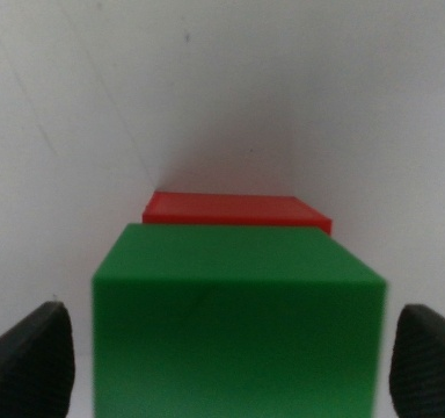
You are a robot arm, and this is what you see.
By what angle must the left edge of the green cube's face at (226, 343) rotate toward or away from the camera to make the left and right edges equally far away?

turn it 7 degrees away from the camera

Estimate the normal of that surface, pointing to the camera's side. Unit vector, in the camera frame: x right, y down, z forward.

x=0.11, y=0.07, z=-0.99

